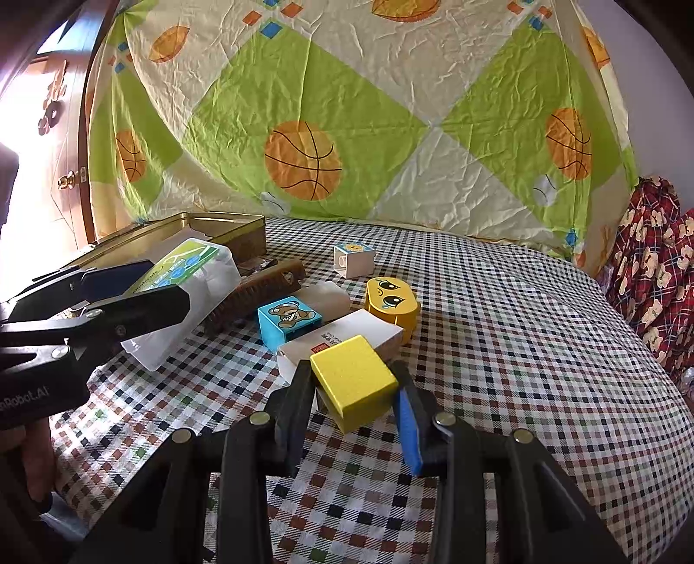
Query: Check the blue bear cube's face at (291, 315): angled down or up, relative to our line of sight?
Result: up
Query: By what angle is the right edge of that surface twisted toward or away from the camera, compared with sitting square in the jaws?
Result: away by 3 degrees
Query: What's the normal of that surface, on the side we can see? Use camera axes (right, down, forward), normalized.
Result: x=0.04, y=-0.90, z=-0.44
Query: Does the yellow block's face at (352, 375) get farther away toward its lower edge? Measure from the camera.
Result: no
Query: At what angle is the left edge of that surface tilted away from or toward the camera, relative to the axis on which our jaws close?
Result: toward by 1 degree
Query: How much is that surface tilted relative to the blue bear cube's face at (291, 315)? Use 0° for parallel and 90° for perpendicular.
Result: 13 degrees
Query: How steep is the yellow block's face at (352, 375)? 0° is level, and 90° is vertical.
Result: 13 degrees
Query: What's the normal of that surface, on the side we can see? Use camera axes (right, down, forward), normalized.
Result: x=0.02, y=-0.77, z=-0.63
